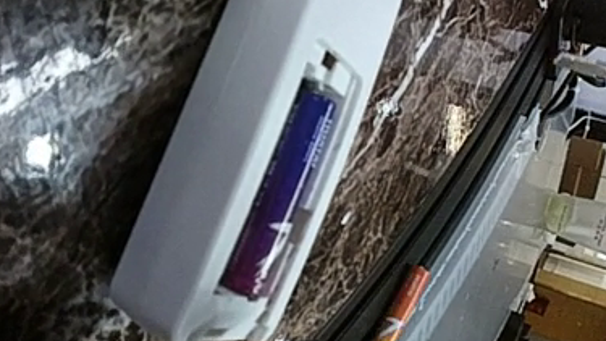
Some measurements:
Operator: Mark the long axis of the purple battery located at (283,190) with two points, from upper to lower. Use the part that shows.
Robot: (323,85) and (240,294)
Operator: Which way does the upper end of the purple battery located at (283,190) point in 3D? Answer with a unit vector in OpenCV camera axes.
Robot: x=0.35, y=-0.93, z=0.09
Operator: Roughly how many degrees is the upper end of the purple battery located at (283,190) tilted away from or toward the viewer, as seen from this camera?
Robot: Away by 3°.
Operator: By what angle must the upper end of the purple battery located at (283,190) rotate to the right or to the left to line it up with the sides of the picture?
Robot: Turn it left by 22°.
